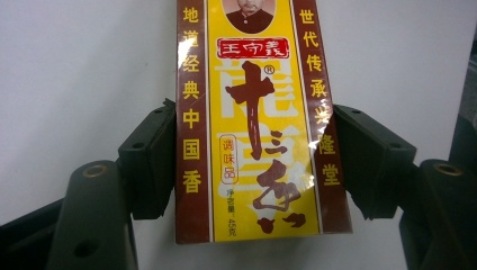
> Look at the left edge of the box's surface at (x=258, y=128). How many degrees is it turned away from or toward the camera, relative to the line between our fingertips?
toward the camera by 4 degrees
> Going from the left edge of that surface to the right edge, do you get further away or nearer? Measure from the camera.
further away
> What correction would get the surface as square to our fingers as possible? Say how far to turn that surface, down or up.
turn it down by 33 degrees
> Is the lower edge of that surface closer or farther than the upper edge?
closer
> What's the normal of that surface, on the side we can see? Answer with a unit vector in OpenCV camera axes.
(0.07, -0.26, -0.96)
